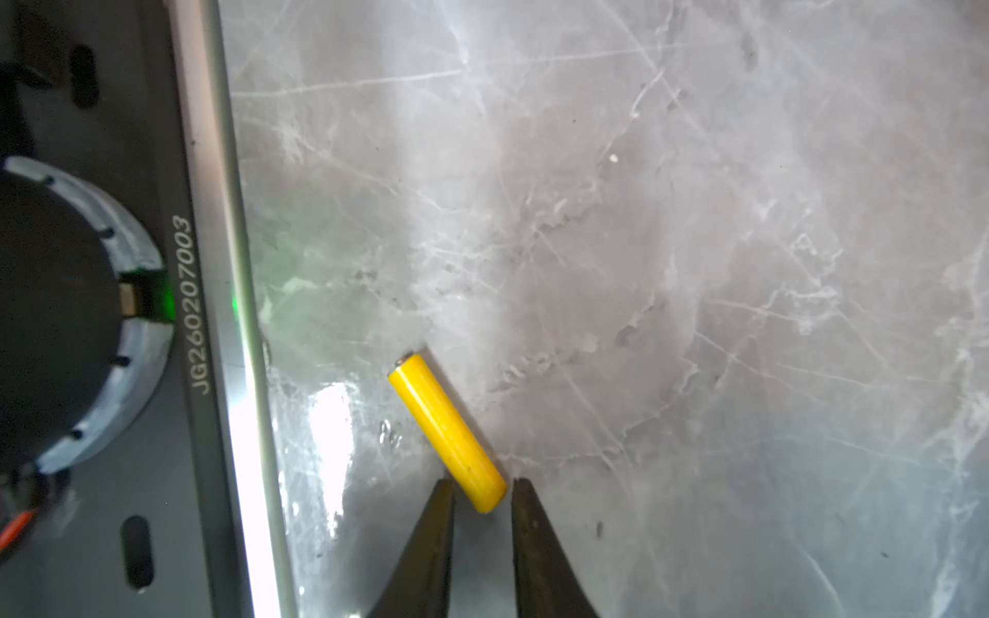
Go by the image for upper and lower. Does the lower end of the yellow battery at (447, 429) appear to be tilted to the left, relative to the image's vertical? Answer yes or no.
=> No.
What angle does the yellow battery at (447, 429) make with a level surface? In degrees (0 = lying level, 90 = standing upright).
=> 1°.
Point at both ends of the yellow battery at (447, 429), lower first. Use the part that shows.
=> (497, 505) and (402, 360)
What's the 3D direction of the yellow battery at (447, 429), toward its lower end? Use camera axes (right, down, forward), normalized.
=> x=0.58, y=0.82, z=0.02
